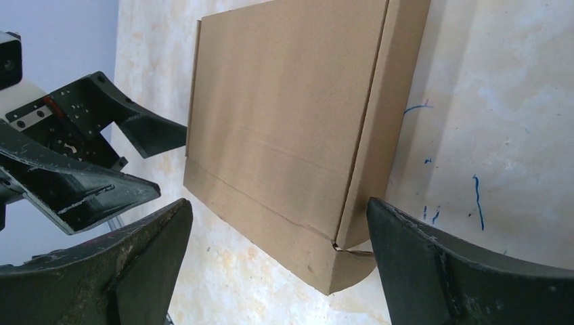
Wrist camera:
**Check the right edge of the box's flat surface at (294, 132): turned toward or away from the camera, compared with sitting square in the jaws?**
Toward the camera.

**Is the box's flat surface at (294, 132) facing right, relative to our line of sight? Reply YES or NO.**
NO

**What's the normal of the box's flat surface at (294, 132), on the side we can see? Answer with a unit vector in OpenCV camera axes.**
[-0.74, 0.00, -0.67]

